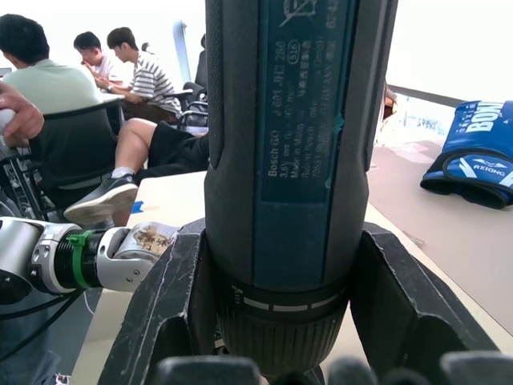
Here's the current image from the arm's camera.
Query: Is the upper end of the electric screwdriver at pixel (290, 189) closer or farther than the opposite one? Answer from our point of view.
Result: closer
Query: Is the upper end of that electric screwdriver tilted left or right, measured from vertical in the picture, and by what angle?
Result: right by 5°
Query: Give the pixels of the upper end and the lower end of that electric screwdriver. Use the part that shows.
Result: (306, 0) and (273, 377)
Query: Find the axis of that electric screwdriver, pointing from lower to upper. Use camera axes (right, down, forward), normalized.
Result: (0.05, -0.95, -0.32)
